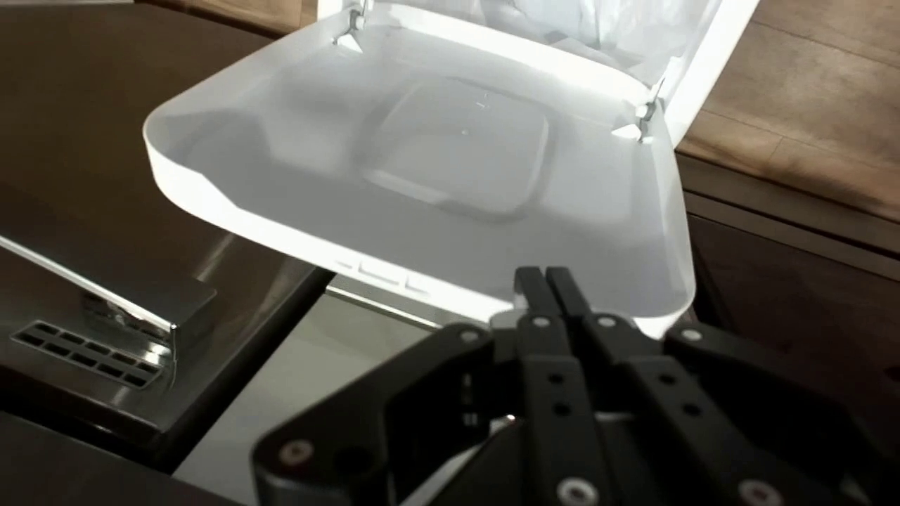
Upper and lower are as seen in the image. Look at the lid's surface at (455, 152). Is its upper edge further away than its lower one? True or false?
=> true
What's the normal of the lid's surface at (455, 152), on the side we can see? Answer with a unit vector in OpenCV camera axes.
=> (0.22, -0.73, -0.64)
